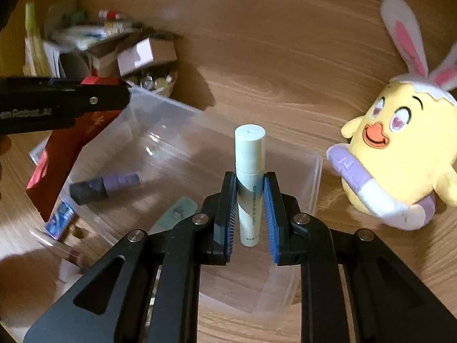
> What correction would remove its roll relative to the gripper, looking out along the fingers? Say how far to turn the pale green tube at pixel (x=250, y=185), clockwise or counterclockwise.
turn it clockwise by 1 degree
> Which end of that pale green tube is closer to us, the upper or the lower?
the upper end
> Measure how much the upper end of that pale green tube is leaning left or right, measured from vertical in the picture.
0 degrees
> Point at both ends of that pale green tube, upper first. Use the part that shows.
(x=250, y=124) and (x=251, y=246)
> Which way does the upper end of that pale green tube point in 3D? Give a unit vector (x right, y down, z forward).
(-0.06, -0.81, -0.58)
